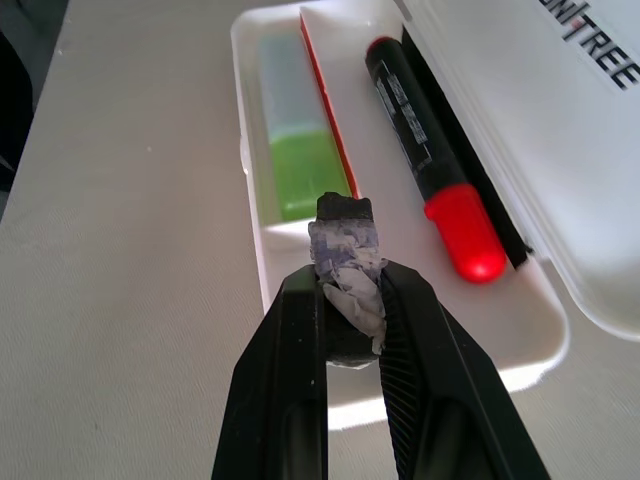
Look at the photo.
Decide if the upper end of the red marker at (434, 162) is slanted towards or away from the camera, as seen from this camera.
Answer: Away from the camera
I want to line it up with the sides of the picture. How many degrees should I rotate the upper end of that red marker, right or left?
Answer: Turn it 25° right
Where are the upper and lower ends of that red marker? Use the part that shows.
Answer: (375, 40) and (490, 281)
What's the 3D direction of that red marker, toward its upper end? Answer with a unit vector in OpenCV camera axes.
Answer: x=-0.21, y=-0.85, z=0.49
